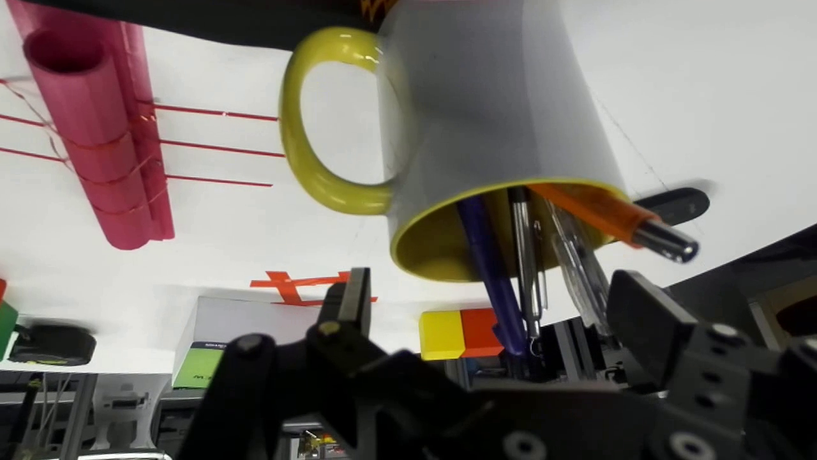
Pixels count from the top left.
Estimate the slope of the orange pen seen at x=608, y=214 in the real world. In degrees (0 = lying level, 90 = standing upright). 50 degrees
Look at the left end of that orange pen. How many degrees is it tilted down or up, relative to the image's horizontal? 24 degrees up
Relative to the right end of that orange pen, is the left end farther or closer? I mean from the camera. farther
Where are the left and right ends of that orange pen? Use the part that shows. x=532, y=179 and x=696, y=253
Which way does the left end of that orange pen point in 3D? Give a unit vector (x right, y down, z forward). (-0.50, -0.41, 0.76)
